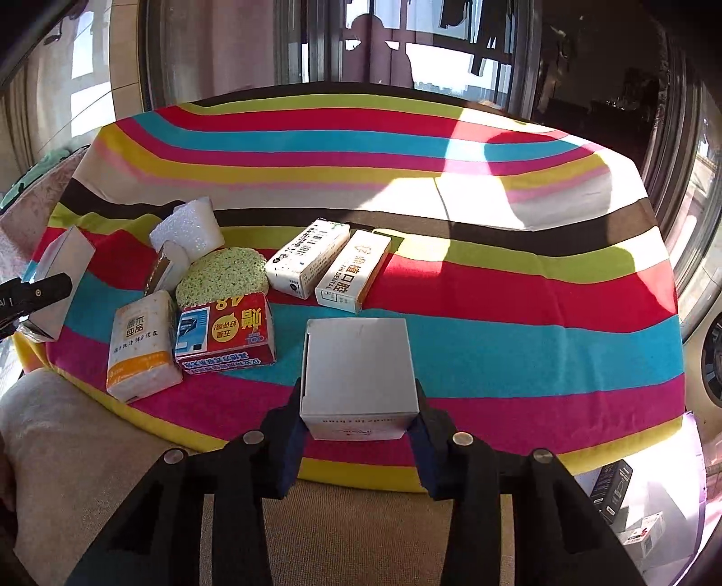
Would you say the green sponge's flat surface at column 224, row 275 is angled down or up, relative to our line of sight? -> up
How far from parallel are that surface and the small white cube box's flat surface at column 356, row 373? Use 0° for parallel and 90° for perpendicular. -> 4 degrees
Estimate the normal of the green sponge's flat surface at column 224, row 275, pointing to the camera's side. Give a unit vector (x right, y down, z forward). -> (0.03, -0.72, -0.70)
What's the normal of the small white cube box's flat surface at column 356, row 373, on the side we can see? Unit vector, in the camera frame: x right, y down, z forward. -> (0.00, -0.67, -0.75)
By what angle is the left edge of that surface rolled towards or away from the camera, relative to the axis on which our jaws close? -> away from the camera by 1 degree
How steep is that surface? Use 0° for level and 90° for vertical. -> 5 degrees
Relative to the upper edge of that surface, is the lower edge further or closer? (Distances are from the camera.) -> closer
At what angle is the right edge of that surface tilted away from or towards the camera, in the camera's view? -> towards the camera by 1 degree
